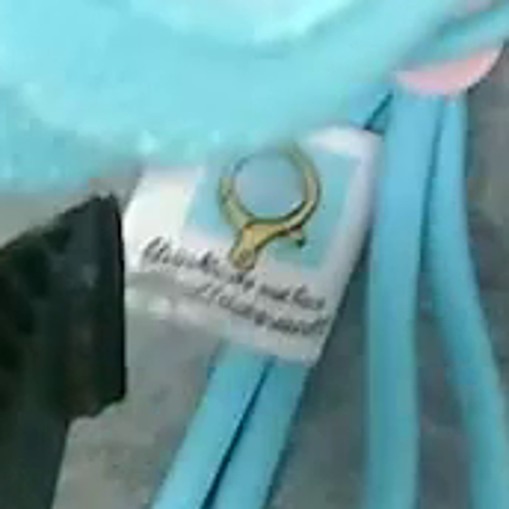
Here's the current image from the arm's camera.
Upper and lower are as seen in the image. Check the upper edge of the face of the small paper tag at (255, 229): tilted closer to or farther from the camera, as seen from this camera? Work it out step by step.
Normal (right, down, forward): (0.14, 0.27, -0.95)
Result: closer

